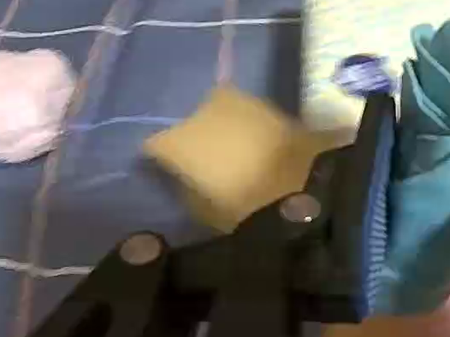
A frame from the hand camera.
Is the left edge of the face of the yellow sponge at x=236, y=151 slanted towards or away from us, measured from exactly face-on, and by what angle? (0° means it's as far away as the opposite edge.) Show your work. Normal (right, down, forward): x=-0.25, y=-0.57, z=-0.78
Result: away from us by 17°
